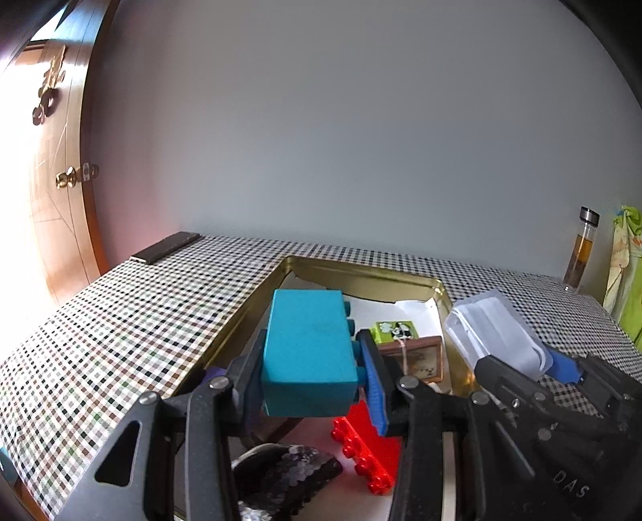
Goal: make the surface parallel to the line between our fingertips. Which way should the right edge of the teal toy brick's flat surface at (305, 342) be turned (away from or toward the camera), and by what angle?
Turn it toward the camera by 1°.
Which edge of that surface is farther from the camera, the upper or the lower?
The upper edge.
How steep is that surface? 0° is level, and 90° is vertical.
8°.
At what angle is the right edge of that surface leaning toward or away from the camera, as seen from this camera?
0°.
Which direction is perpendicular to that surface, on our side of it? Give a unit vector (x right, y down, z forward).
(0.04, -0.85, -0.53)
